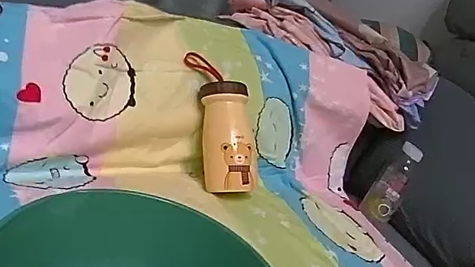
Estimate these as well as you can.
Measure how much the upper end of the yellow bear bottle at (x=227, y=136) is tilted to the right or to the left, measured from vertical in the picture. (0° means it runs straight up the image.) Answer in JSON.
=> {"direction": "left", "degrees": 4}
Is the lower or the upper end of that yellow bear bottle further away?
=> upper
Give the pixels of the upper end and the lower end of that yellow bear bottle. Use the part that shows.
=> (x=222, y=79) and (x=230, y=194)
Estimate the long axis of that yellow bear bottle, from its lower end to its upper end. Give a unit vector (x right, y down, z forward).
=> [-0.04, -0.97, 0.23]
